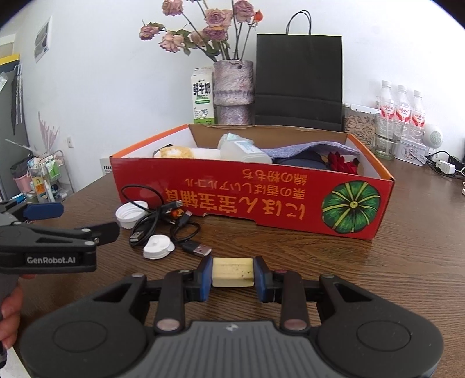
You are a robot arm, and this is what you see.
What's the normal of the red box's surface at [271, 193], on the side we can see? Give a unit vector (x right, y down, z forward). x=-0.29, y=0.47, z=-0.83
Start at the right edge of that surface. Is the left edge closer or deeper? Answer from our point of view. Deeper.
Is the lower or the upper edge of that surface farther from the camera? Lower.
